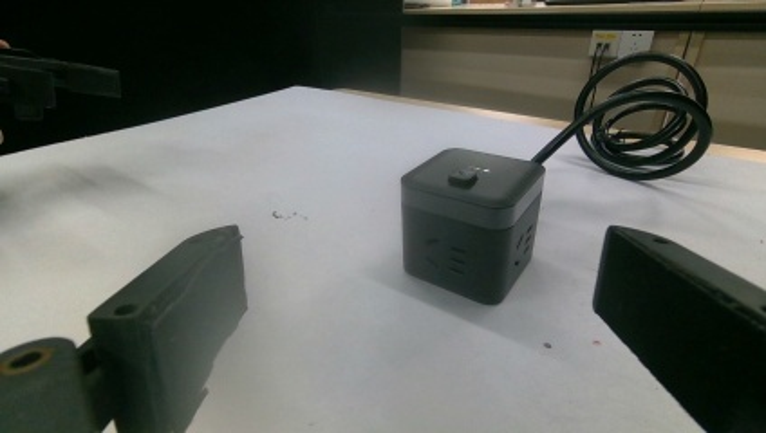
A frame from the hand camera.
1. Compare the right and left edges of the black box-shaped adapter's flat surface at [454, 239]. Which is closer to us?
Right
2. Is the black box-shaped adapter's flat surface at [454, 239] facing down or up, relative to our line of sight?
Down
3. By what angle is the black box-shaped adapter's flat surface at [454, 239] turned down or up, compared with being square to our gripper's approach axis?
Down by 15 deg
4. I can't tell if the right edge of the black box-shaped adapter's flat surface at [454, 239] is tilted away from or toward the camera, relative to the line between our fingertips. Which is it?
Toward
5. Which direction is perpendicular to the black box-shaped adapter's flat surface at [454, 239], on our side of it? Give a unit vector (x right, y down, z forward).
x=-0.57, y=0.43, z=-0.70
